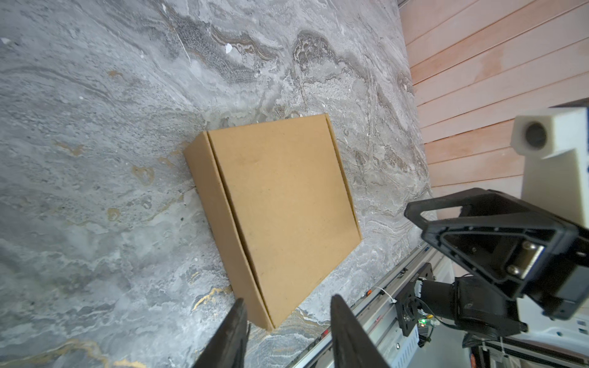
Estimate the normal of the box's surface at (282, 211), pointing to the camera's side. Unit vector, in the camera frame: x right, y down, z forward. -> (0.66, -0.15, -0.74)
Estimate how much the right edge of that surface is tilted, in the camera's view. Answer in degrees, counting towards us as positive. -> -38
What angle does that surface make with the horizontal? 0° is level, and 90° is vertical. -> 0 deg
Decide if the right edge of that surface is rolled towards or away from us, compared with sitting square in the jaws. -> away
